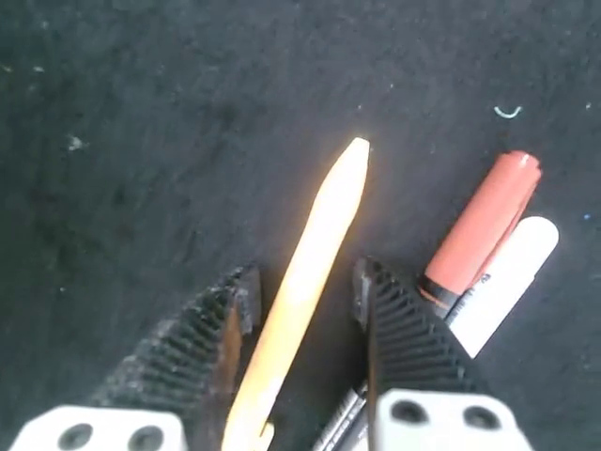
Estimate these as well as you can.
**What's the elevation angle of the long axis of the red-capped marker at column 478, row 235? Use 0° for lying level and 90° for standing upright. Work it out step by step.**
Ends: upper column 532, row 156; lower column 428, row 307
Axis, lower to upper (right, down, forward): [0.51, -0.84, -0.15]
Up: [0.12, 0.27, -0.96]
Result: 1°.

